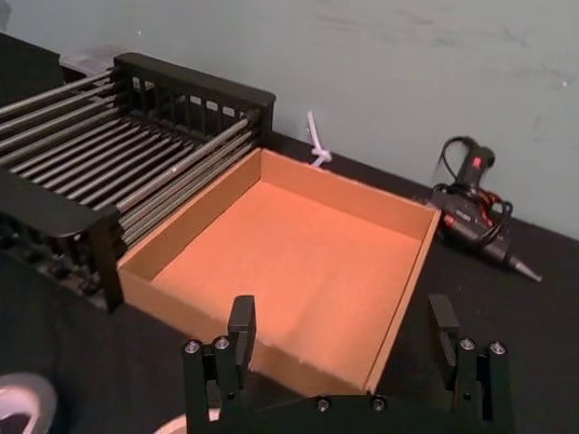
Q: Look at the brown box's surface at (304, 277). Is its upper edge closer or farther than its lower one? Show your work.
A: Normal (right, down, forward): x=0.06, y=-0.77, z=-0.63
Result: Farther.
